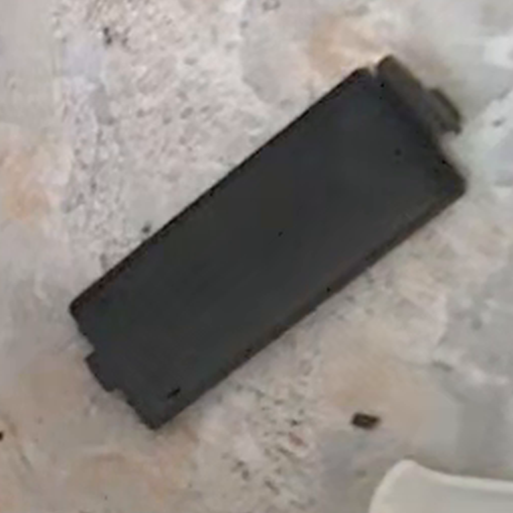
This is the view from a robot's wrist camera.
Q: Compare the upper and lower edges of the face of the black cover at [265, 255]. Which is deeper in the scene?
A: upper
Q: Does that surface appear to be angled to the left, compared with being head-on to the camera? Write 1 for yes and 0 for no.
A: 1
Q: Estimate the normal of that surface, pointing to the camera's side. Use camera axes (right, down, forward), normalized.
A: (-0.21, -0.34, -0.92)
